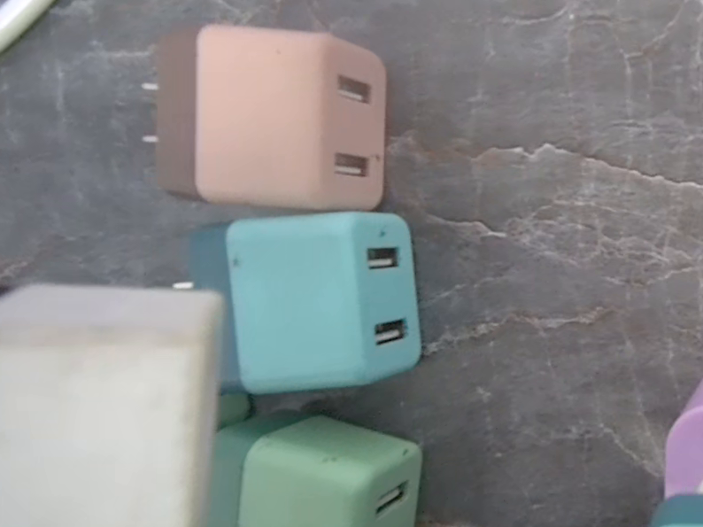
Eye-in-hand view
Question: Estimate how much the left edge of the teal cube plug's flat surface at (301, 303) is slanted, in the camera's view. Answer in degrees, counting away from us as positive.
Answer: 38

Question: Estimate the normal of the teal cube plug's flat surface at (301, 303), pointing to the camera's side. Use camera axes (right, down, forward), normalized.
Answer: (-0.57, 0.04, -0.82)

